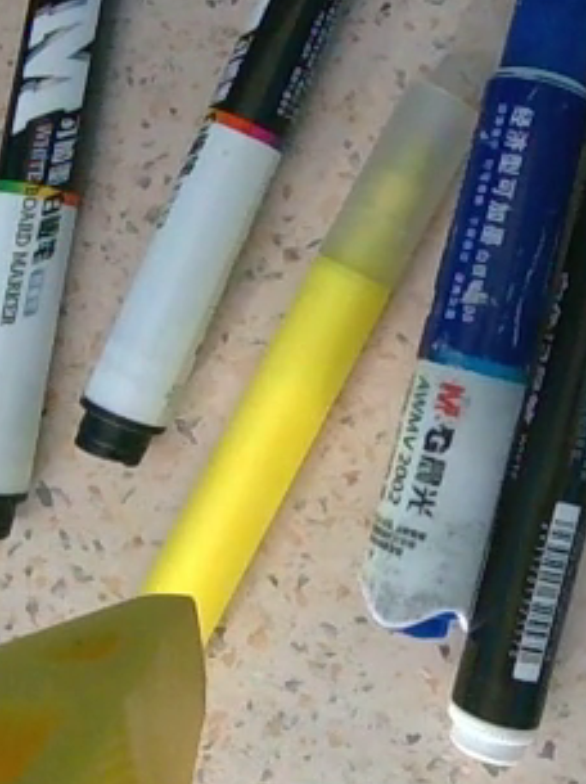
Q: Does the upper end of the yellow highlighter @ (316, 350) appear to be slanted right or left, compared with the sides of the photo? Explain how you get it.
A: Ends: upper (452, 93); lower (173, 621)
Result: Right
